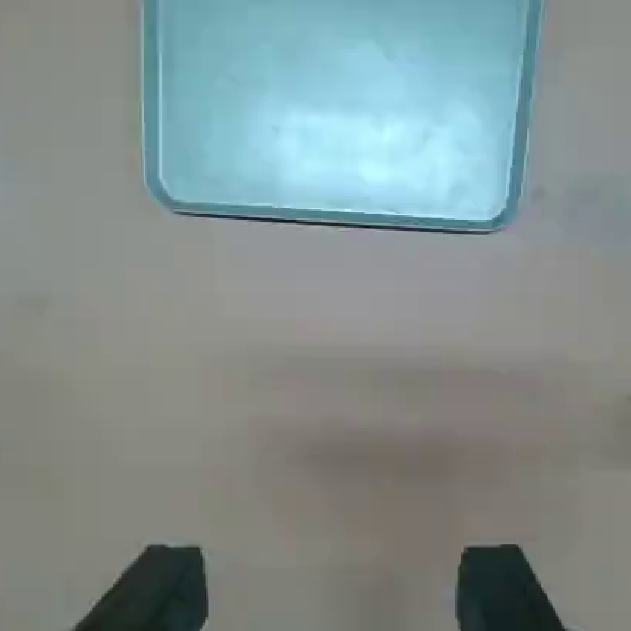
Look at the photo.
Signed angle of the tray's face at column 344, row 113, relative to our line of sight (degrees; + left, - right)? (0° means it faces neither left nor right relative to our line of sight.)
4

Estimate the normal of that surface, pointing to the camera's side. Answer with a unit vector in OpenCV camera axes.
(-0.12, 0.11, -0.99)

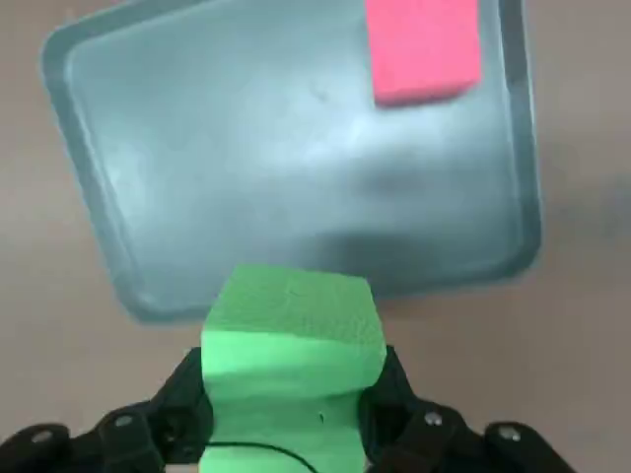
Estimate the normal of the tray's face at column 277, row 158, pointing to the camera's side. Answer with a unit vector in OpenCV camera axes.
(-0.18, 0.22, -0.96)

